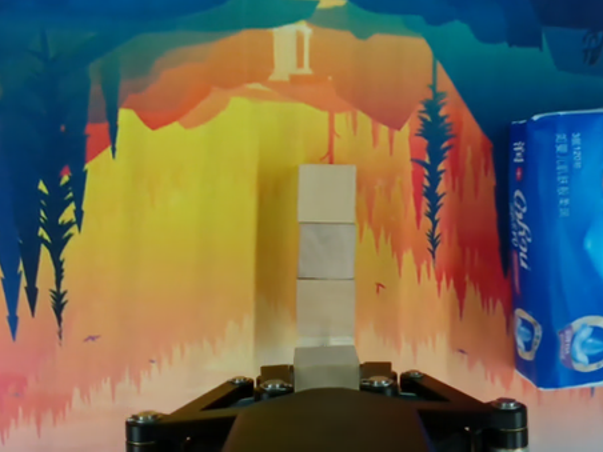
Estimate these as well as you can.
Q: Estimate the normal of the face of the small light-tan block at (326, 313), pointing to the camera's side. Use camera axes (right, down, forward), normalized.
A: [-0.01, 0.07, -1.00]
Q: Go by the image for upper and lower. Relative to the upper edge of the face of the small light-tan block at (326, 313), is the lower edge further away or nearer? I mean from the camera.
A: Further away.
